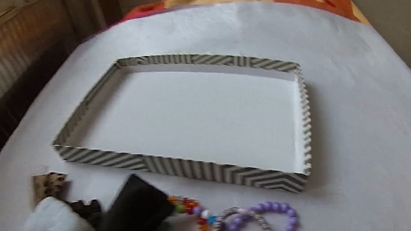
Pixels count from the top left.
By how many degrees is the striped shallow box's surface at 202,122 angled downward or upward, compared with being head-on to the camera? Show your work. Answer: Normal (right, down, forward): (-0.09, -0.74, -0.67)
Result: upward by 46°
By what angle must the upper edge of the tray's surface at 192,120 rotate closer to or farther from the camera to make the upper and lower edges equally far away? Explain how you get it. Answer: Normal (right, down, forward): (-0.09, -0.74, -0.67)
Result: turn it closer to the camera by 47°
